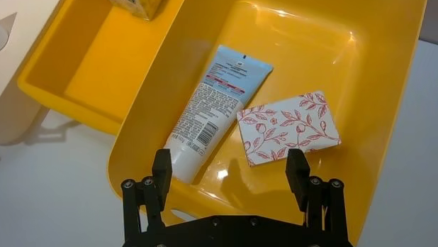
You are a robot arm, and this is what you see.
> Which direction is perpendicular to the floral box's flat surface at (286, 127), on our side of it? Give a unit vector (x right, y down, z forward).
(-0.10, -0.19, -0.98)
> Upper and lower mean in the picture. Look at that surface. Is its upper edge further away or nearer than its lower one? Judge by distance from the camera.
further away
